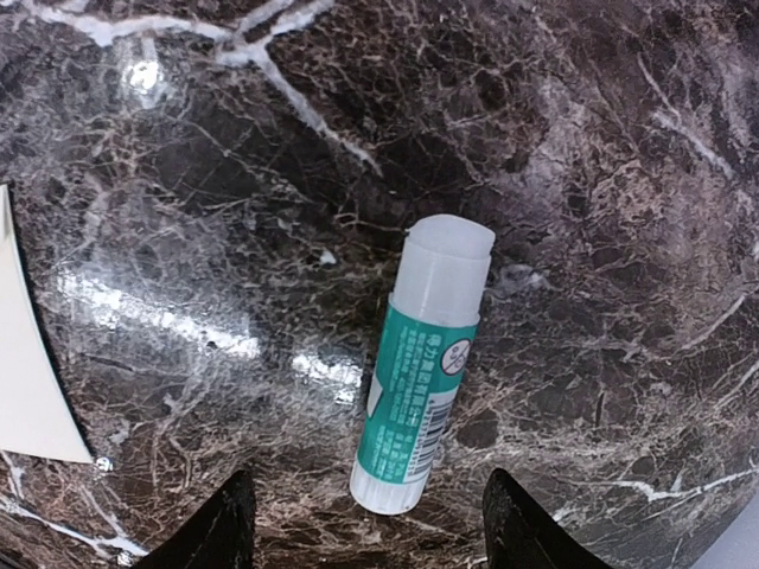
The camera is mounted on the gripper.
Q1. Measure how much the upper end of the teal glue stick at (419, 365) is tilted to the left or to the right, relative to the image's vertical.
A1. right by 15°

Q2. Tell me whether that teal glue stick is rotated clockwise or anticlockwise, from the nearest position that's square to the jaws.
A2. clockwise

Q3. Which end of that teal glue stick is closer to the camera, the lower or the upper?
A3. upper

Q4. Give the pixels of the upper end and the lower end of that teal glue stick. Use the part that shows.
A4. (454, 216) and (377, 512)

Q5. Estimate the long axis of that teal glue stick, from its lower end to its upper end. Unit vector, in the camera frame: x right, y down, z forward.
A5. x=0.19, y=-0.94, z=-0.28

